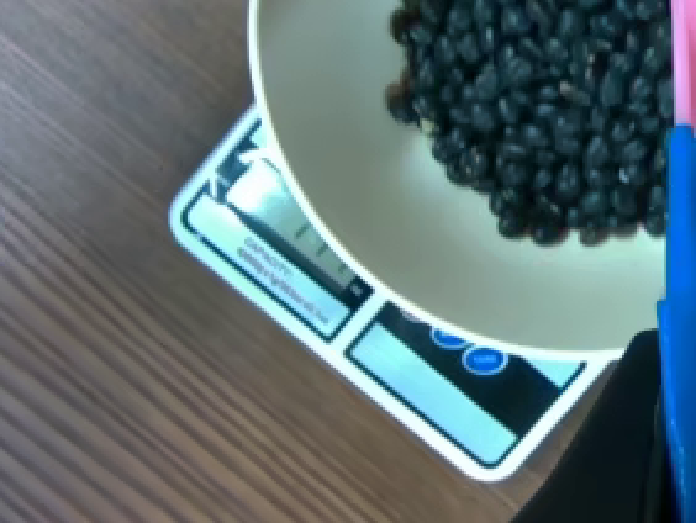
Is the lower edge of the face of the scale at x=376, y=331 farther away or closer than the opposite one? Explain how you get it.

Normal (right, down, forward): [-0.39, 0.27, -0.88]
Result: farther away

